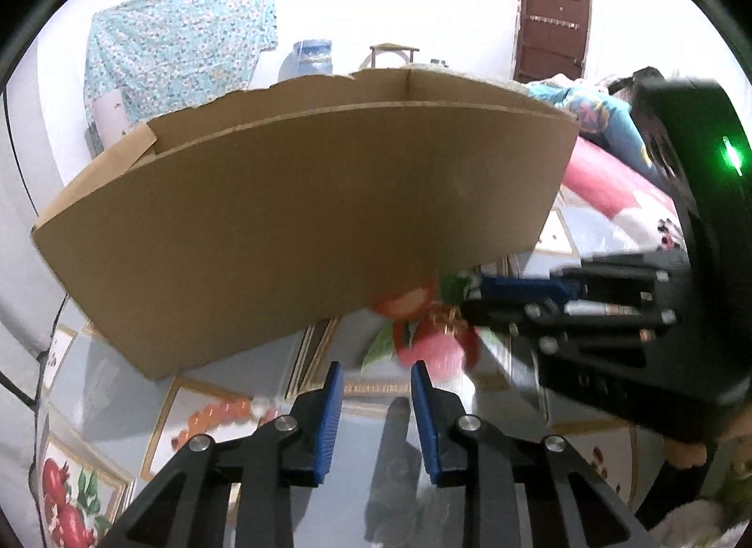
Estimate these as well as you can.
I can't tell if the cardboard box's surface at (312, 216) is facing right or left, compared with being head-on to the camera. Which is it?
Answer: right
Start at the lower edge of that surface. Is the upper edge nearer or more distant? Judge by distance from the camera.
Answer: nearer
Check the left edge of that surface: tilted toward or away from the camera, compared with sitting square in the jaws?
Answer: toward
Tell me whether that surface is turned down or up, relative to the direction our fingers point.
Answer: down
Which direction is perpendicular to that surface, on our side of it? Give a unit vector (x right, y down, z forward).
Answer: (0.42, 0.67, -0.62)
